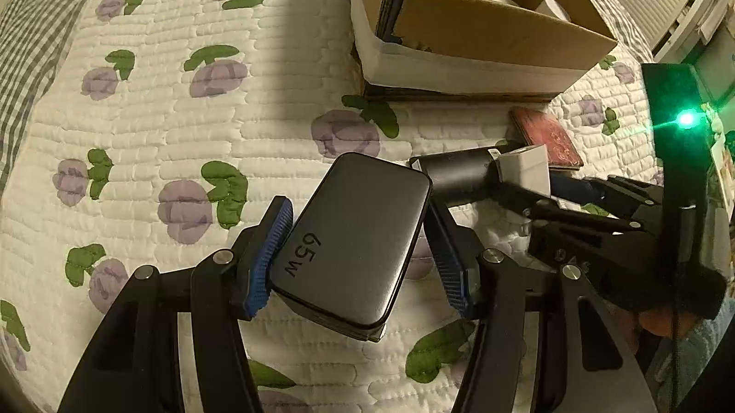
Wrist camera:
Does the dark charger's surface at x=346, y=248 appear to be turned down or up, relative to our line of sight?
up
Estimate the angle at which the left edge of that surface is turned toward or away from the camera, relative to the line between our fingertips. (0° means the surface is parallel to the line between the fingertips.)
1° away
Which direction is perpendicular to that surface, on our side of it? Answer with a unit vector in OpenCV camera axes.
(0.03, -0.49, -0.87)
